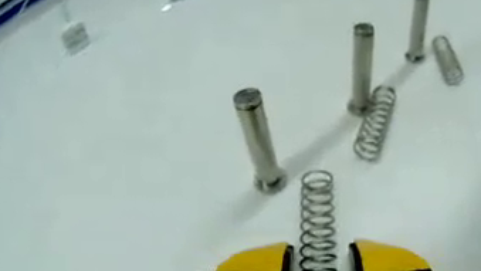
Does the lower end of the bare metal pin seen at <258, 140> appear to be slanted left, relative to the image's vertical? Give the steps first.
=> Ends: lower <274, 192>; upper <243, 89>
Result: no
